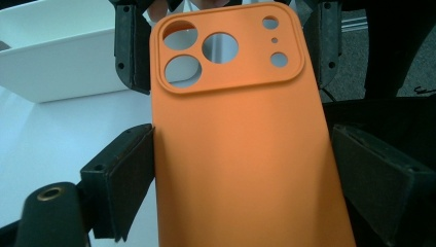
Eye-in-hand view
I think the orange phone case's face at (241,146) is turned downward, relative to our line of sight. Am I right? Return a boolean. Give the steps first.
Normal (right, down, forward): [-0.04, -0.25, -0.97]
Result: False
